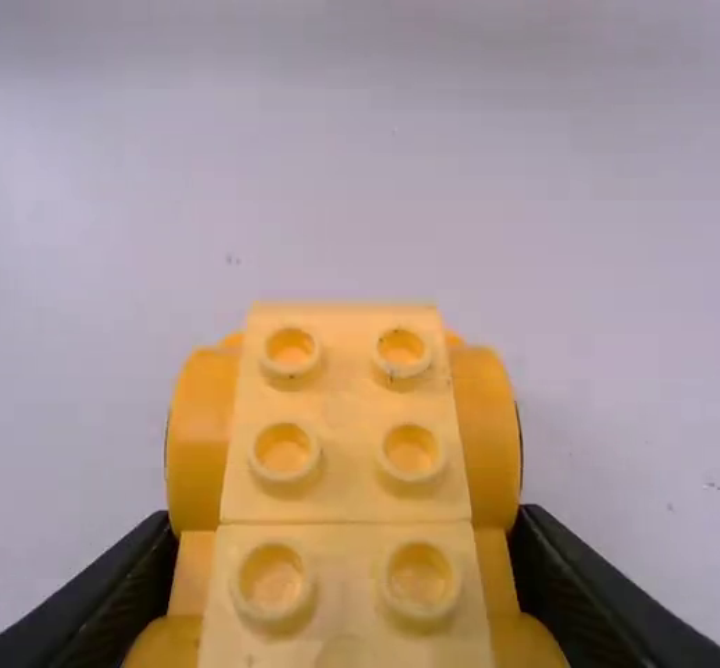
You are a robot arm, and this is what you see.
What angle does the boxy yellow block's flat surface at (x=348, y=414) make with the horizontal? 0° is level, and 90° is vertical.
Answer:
7°
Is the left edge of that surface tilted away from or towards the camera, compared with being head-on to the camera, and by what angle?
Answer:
1° towards
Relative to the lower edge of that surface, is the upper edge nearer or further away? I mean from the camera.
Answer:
further away
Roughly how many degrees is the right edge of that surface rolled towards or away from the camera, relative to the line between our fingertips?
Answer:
2° away
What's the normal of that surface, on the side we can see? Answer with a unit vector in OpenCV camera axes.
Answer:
[0.03, -0.53, -0.85]
